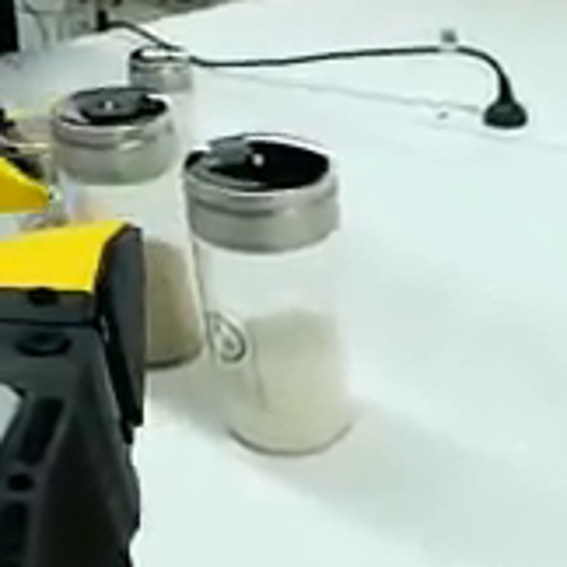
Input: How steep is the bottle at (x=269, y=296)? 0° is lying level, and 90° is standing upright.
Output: 89°
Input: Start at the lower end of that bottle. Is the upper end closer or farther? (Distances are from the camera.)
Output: closer
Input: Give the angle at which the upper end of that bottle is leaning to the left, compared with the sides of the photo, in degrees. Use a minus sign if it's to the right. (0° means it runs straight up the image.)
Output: 7
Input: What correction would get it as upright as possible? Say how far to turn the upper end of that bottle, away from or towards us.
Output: turn it 1° towards us
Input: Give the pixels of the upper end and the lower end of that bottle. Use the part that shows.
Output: (x=253, y=137) and (x=293, y=452)
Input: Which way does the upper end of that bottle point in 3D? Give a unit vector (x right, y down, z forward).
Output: [-0.07, -0.85, -0.52]
